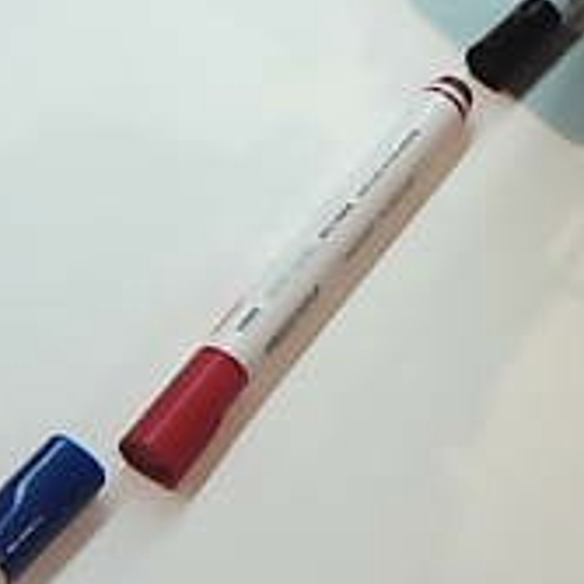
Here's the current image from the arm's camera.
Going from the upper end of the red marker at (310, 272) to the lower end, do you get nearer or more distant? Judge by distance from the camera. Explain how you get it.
Ends: lower (135, 468); upper (473, 90)
Axis, upper to lower (right, down, forward): x=-0.57, y=0.65, z=-0.50
Result: nearer

